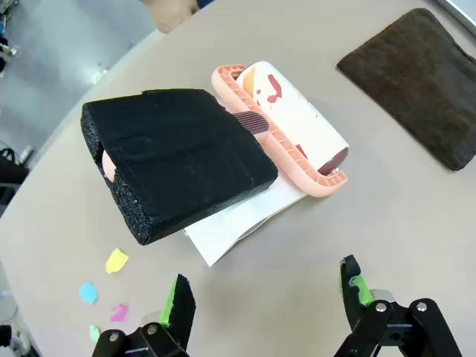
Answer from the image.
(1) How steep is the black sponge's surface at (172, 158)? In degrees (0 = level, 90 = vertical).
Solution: 47 deg
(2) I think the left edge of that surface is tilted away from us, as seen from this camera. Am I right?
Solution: no
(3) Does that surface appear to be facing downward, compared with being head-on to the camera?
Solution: no
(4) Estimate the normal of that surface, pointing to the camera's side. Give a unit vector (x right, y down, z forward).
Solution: x=0.45, y=-0.54, z=-0.71
